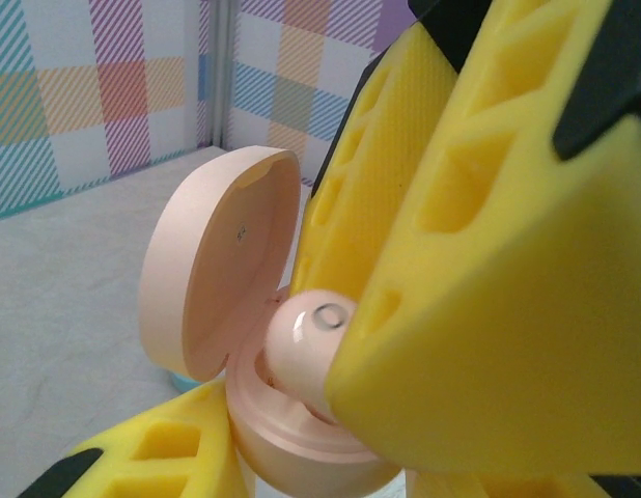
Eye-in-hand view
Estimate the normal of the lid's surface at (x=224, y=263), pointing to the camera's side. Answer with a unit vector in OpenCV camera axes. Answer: x=0.97, y=0.19, z=-0.13
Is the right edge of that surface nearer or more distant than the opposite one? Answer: more distant
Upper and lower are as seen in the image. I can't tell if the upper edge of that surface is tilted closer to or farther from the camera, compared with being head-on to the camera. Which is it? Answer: closer
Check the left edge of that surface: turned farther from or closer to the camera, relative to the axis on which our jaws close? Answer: closer
